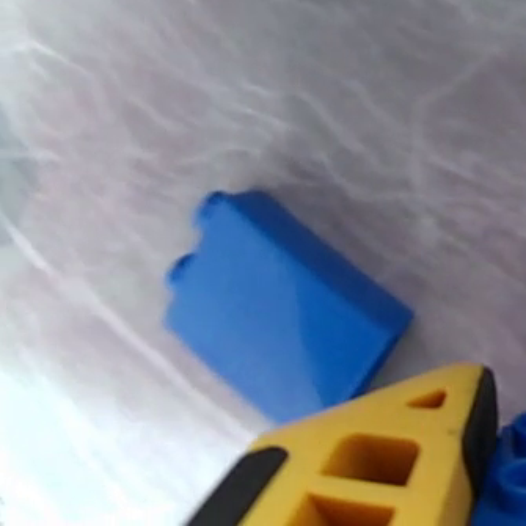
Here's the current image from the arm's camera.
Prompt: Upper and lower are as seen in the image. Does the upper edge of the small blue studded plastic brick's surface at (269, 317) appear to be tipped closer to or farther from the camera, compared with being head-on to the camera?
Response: Closer

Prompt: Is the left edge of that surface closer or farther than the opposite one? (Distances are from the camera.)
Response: Farther

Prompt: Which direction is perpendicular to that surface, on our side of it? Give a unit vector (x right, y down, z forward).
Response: x=-0.48, y=0.20, z=-0.85

